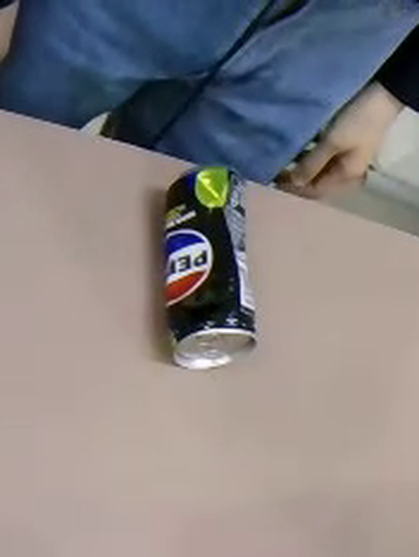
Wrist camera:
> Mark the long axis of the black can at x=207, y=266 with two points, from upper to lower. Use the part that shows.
x=207, y=166 and x=212, y=367
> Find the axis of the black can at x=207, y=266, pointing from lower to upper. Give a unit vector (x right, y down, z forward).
(-0.07, -0.92, 0.38)
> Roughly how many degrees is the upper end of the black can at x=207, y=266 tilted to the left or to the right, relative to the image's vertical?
left by 2 degrees
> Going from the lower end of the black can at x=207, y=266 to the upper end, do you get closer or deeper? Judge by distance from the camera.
deeper
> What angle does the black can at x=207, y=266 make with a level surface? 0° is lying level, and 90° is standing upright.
4 degrees
